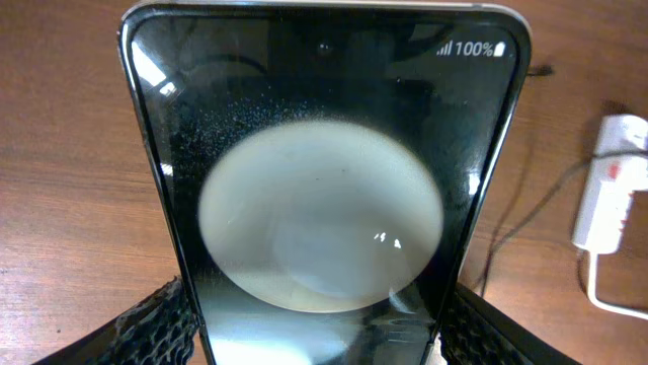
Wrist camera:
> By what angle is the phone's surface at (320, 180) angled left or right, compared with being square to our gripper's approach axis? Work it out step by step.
Normal (right, down, forward): x=-0.01, y=0.48, z=-0.88
Fingers: x=0.00, y=-0.44, z=0.90
Result: 0°.
